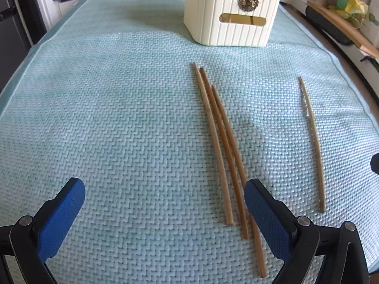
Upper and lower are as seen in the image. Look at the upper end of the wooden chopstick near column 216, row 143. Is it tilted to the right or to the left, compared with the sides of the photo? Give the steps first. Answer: Ends: upper column 195, row 62; lower column 230, row 225
Result: Left
